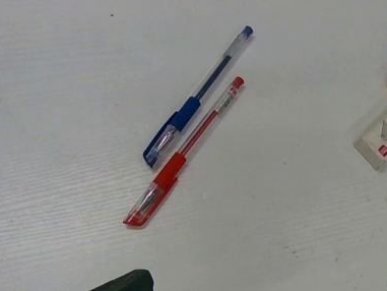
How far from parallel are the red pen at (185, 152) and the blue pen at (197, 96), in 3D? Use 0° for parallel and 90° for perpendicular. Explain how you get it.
Ends: upper (240, 77); lower (130, 227)
Axis, lower to upper (right, down, forward): (0.56, -0.75, 0.35)
Other ends: upper (250, 27); lower (146, 163)
Other axis, lower to upper: (0.55, -0.75, 0.37)
Result: 1°

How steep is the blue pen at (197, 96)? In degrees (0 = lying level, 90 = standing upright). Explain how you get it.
Ends: upper (250, 27); lower (146, 163)
Axis, lower to upper (right, down, forward): (0.55, -0.75, 0.37)
Up: (0.02, -0.39, -0.92)
Result: 2°

